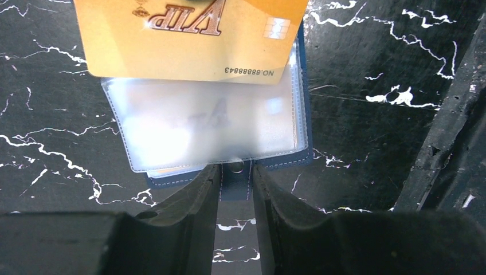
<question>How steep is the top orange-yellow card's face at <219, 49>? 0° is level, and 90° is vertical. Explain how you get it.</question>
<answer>Normal (right, down, forward): (0.13, 0.64, -0.76)
Up: (0.03, 0.40, -0.91)
Result: 17°</answer>
